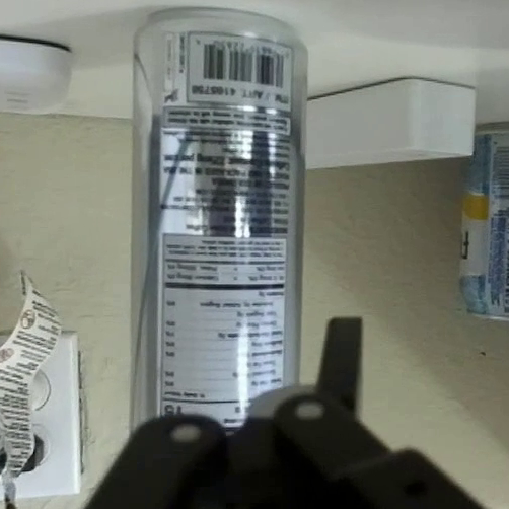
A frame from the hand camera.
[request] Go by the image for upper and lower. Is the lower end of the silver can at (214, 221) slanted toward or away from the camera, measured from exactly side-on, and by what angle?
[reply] 0°.
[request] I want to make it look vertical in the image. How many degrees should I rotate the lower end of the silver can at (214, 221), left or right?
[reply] Turn it right by 1°.
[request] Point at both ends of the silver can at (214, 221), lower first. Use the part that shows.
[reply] (209, 427) and (219, 9)
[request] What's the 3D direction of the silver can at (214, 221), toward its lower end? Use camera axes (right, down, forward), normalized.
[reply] [-0.03, 1.00, 0.04]
